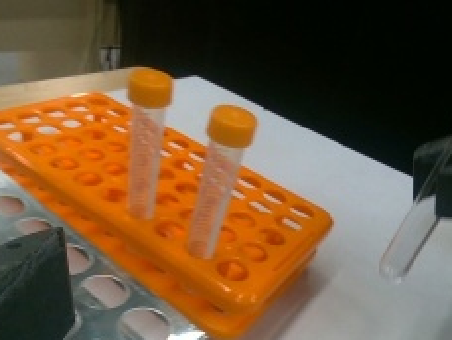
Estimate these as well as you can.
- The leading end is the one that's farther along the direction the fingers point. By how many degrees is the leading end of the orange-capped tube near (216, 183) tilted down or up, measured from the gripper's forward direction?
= 64° down
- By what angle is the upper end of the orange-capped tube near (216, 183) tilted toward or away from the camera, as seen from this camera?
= 37° toward
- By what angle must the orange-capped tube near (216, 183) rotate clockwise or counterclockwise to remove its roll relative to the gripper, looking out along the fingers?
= turn it 14° counterclockwise
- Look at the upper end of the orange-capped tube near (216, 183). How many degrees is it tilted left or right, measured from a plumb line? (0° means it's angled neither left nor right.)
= 1° right
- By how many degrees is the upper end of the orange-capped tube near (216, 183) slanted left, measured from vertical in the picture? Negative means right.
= -14
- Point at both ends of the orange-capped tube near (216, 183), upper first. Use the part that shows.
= (236, 106) and (198, 257)
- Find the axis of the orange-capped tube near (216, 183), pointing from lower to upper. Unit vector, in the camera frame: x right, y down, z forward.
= [0.21, -0.80, -0.56]
